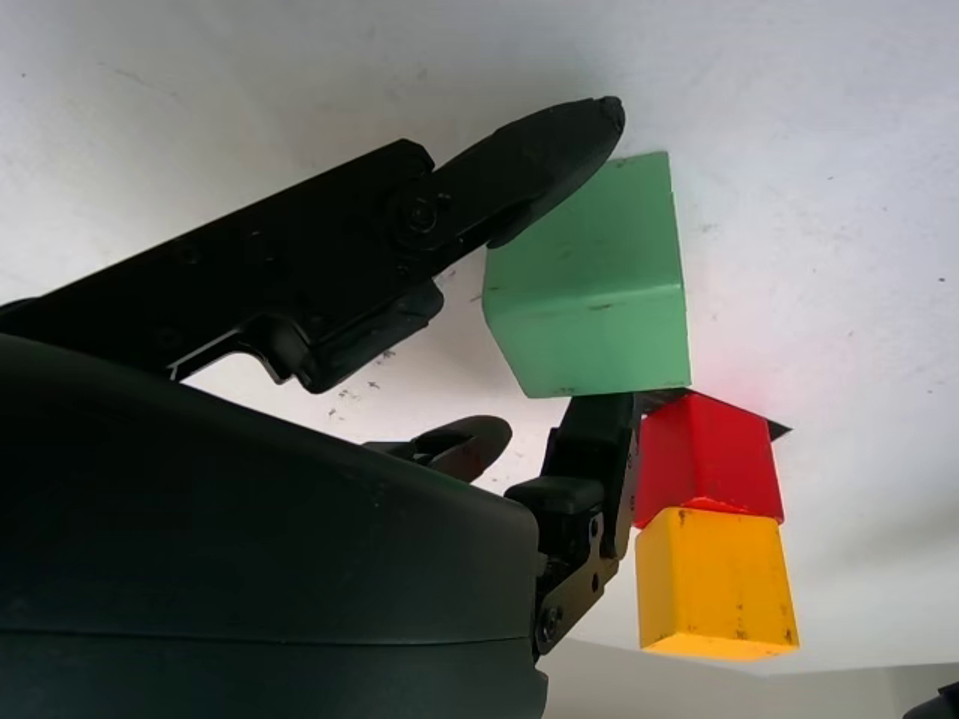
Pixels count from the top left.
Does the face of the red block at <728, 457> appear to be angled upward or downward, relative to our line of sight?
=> Up
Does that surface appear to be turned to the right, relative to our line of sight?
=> Yes
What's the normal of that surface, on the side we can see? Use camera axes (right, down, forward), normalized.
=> x=0.40, y=-0.49, z=-0.78
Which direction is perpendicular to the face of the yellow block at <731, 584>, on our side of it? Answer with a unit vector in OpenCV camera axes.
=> x=0.06, y=-0.56, z=-0.83
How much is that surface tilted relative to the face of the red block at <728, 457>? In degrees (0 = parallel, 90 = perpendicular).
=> 20°
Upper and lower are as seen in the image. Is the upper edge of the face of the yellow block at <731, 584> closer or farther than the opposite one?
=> Farther
